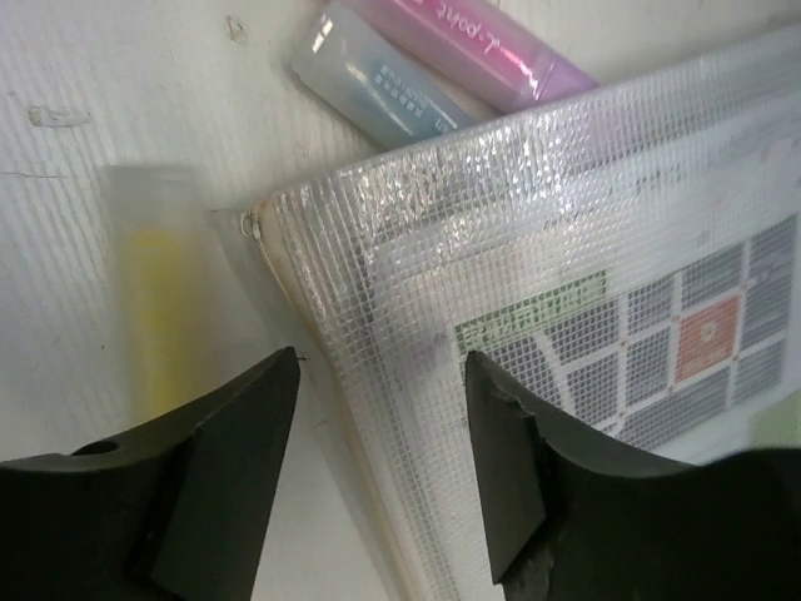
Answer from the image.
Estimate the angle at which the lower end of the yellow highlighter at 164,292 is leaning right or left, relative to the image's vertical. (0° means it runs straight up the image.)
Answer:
Right by 3°.
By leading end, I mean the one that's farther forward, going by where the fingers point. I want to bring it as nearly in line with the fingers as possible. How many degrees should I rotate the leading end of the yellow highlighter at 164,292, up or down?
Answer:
Turn it down by 54°.
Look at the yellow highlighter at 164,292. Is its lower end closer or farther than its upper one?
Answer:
Farther.
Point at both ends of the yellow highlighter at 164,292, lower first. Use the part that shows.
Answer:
170,417 and 159,165
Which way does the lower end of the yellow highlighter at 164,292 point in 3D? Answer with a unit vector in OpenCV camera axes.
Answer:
[-0.08, 0.97, 0.24]
